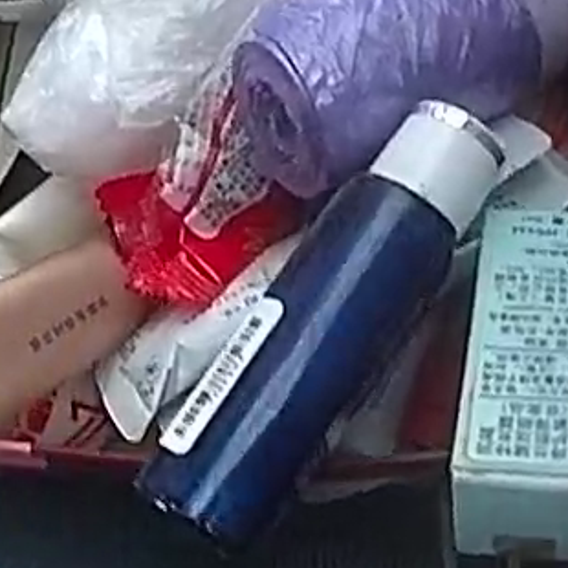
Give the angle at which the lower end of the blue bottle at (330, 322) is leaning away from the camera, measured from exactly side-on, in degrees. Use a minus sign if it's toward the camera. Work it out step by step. Ends: lower (192, 532); upper (470, 113)
Axis, upper to lower (right, down, forward): [-0.55, 0.81, -0.18]
Result: -10
